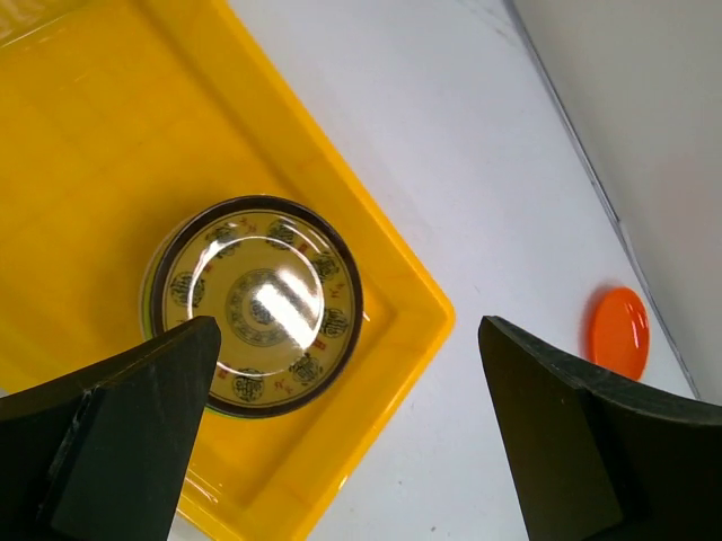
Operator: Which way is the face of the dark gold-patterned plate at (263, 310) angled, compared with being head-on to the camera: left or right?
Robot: right
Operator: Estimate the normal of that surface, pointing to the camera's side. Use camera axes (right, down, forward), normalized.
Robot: x=0.49, y=-0.04, z=-0.87
